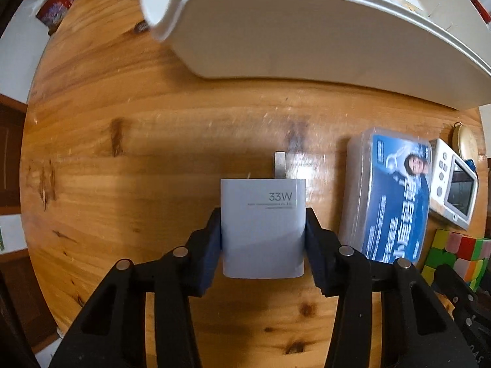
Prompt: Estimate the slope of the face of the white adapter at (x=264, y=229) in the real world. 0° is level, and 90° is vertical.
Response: 3°.

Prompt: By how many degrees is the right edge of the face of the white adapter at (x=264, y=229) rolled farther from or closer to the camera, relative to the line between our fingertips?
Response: Closer to the camera by 2°.

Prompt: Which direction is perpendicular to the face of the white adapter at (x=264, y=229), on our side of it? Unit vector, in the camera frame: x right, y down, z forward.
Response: x=-0.11, y=0.03, z=-0.99

